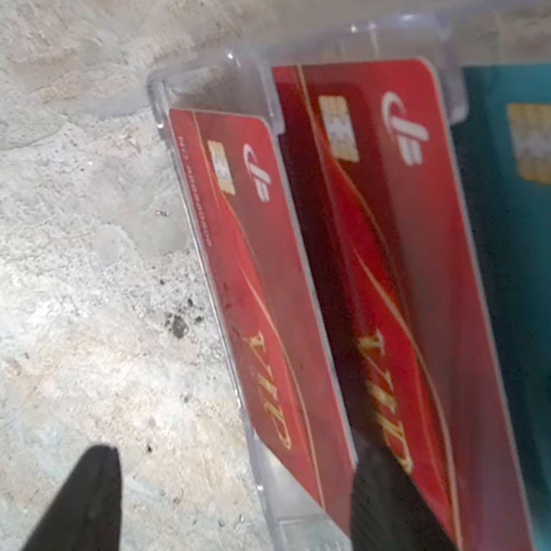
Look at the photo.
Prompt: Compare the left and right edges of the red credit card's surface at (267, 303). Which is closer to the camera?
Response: The right edge.

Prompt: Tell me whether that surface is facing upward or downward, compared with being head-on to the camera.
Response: Downward.

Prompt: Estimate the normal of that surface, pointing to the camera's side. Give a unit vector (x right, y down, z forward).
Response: (-0.85, 0.39, -0.36)

